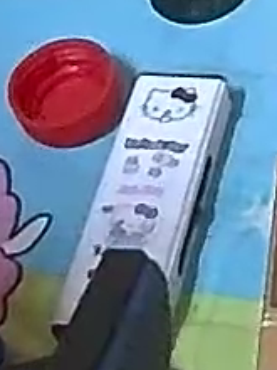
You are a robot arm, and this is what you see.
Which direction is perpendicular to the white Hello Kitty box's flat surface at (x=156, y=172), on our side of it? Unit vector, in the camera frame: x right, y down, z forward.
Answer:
(-0.26, -0.60, -0.75)
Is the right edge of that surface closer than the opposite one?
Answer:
Yes
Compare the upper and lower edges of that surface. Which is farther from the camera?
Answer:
Upper
